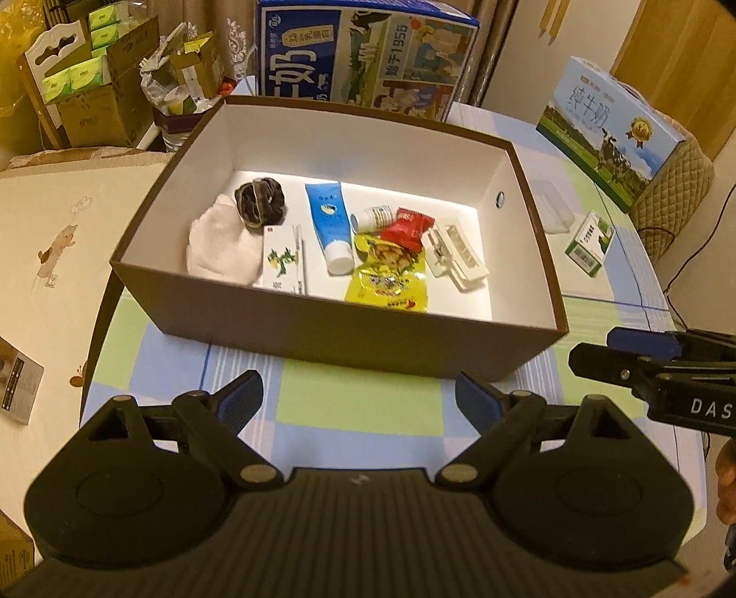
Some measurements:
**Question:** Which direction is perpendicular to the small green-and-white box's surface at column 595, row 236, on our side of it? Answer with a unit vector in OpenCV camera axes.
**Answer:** [0.13, -0.50, -0.86]

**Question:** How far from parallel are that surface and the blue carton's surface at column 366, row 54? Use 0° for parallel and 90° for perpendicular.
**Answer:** 89 degrees

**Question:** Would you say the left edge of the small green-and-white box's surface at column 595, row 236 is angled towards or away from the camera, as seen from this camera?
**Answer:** Towards

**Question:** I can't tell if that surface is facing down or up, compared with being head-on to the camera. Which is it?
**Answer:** Up

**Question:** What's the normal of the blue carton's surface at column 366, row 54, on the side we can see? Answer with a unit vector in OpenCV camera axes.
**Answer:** [0.28, 0.86, -0.43]

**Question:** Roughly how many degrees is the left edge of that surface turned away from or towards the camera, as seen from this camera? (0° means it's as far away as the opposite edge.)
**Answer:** 18 degrees towards

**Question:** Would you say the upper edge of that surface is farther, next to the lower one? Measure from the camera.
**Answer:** No

